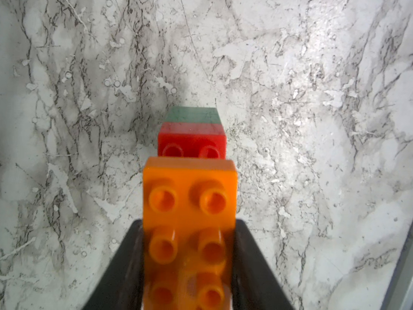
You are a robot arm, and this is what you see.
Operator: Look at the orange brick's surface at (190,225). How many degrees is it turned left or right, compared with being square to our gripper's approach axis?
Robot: Right by 1 degree
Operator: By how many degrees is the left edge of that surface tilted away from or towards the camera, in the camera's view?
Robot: Towards the camera by 2 degrees
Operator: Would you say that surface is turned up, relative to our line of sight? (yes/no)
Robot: No
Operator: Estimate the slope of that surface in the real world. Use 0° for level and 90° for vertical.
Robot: 8 degrees
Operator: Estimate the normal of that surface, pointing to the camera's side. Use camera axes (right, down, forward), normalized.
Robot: [0.10, 0.25, -0.96]
